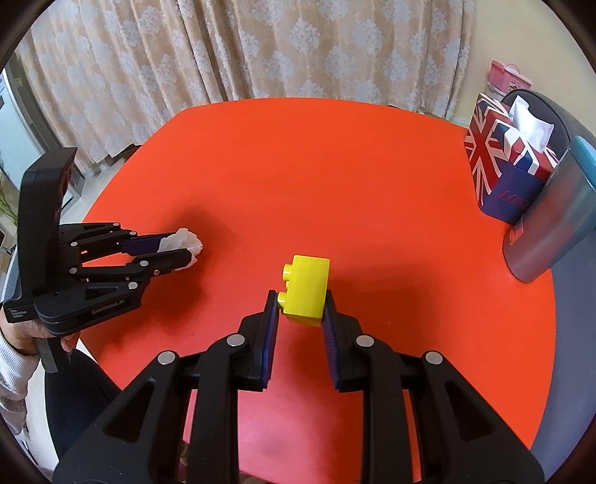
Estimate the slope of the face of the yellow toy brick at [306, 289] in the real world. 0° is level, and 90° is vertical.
5°
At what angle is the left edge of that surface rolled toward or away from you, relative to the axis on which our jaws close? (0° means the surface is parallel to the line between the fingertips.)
4° away from me
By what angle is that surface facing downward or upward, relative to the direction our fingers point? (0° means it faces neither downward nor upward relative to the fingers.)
42° upward
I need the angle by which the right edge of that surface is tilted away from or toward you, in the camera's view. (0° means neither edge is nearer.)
2° toward me
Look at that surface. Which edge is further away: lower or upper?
the upper edge
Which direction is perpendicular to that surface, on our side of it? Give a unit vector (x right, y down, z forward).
[-0.07, -0.45, -0.89]
